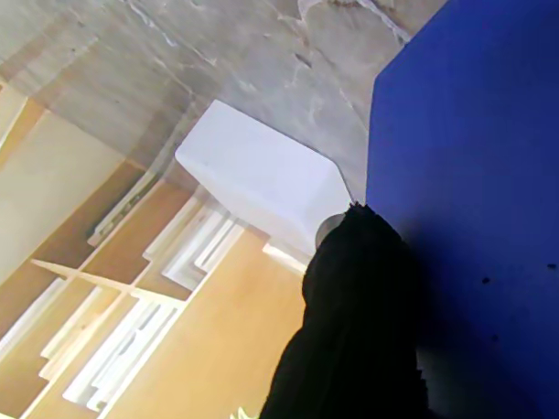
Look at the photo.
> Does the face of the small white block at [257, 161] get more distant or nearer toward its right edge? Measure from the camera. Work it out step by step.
Normal (right, down, forward): x=-0.31, y=-0.33, z=-0.89
Result: nearer
